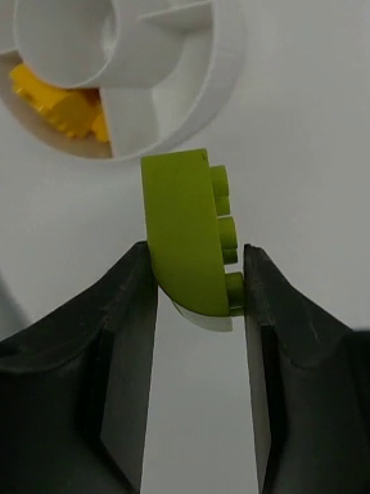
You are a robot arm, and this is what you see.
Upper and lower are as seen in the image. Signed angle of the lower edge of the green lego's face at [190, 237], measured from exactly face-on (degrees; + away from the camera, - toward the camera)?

-3

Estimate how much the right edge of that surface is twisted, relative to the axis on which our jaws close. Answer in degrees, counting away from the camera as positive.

-4

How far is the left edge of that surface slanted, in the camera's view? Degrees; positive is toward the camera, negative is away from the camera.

-7

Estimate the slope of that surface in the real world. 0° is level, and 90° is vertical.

24°

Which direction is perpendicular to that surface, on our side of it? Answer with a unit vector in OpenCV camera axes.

x=-0.14, y=-0.04, z=-0.99

